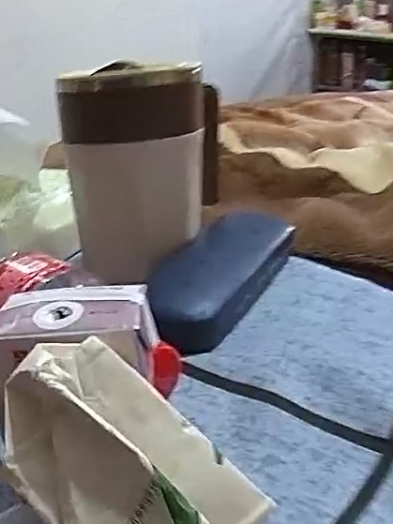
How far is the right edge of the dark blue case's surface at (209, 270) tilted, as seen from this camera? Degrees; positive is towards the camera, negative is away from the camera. -2
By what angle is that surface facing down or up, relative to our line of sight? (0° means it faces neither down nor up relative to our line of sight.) 61° up
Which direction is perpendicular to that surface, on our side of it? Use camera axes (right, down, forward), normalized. [0.00, -0.88, -0.47]
